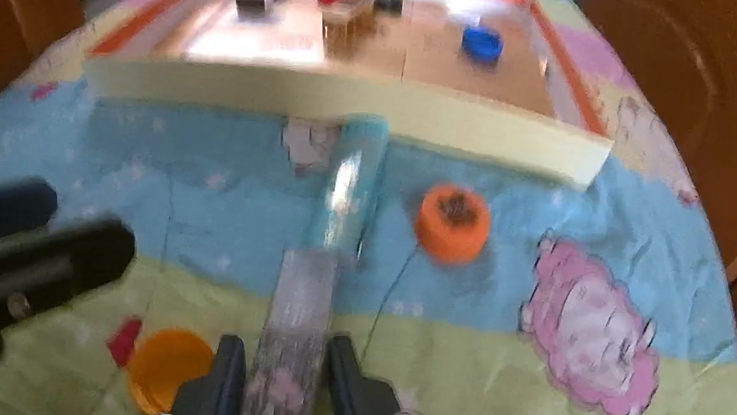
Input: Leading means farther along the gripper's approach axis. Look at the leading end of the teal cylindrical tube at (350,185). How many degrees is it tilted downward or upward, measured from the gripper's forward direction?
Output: 39 degrees upward
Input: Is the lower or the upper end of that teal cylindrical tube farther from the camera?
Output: the upper end
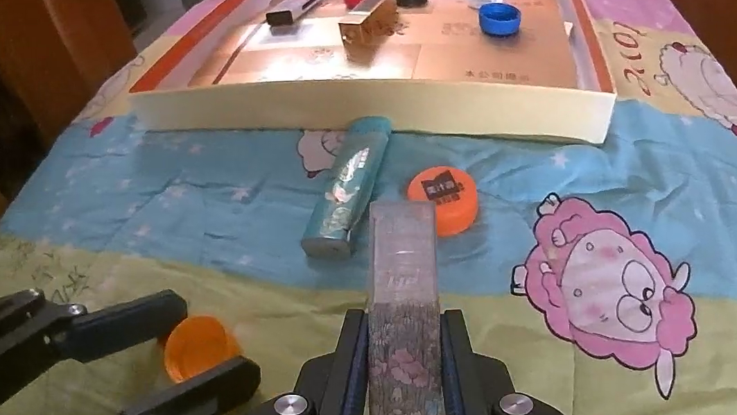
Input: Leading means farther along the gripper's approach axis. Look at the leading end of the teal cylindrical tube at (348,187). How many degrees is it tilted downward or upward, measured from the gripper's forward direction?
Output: 35 degrees upward
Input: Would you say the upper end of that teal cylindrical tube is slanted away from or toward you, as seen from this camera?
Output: away from me
